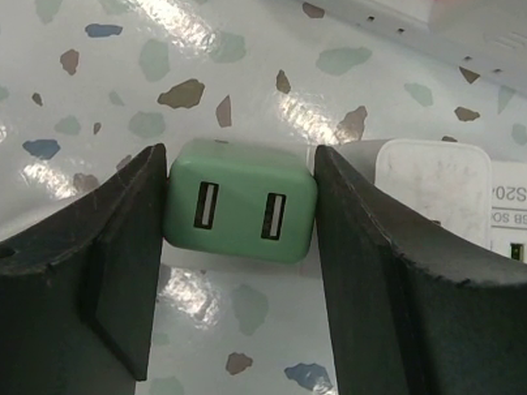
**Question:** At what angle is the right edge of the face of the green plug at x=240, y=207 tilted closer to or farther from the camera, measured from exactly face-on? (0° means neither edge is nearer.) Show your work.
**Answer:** Normal (right, down, forward): (0.00, 0.22, -0.98)
Result: 3 degrees closer to the camera

